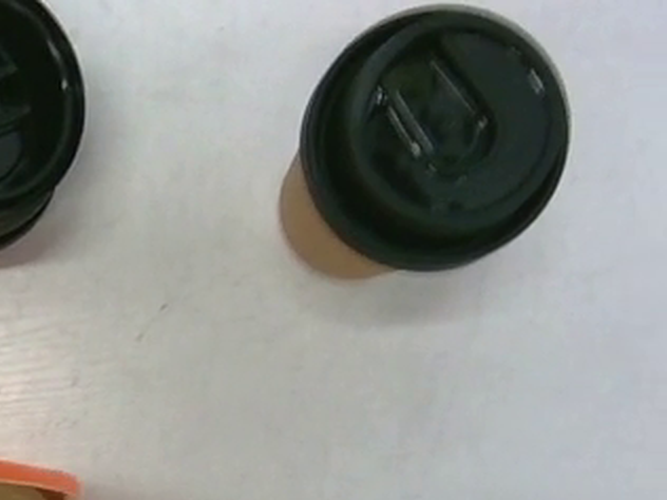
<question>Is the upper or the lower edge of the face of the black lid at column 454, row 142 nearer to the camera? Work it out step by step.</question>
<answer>Normal (right, down, forward): (0.32, -0.21, -0.92)
Result: the lower edge</answer>
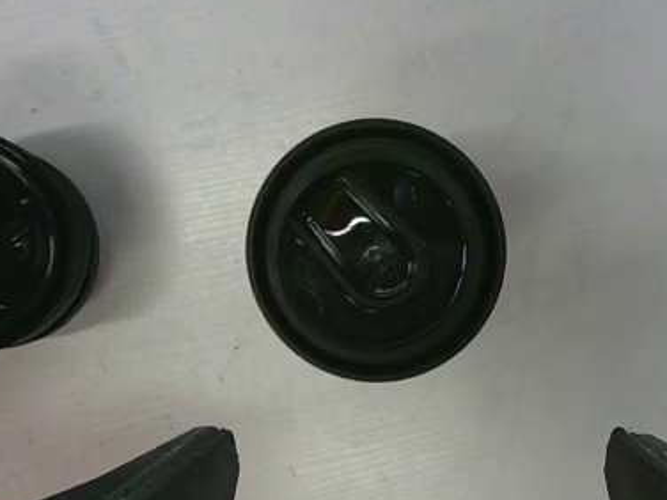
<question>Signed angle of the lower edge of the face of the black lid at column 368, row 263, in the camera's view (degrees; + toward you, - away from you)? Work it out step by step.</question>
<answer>Normal (right, down, forward): (-0.09, 0.07, -0.99)
Result: -5</answer>
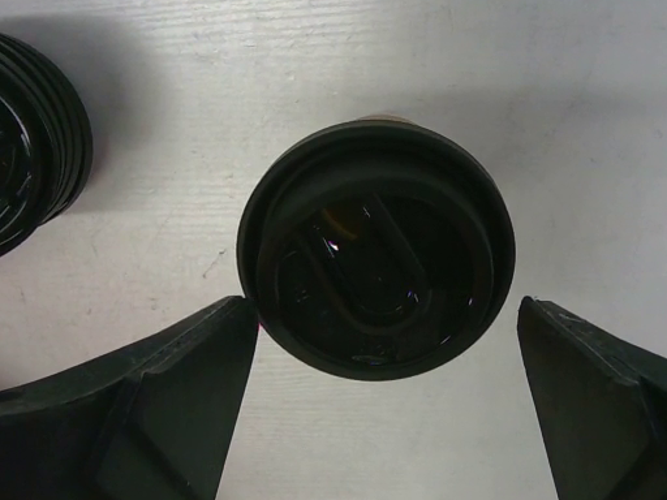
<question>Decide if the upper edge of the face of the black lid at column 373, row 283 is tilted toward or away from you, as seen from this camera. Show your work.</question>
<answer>Normal (right, down, forward): (-0.07, 0.45, -0.89)
Result: toward me</answer>
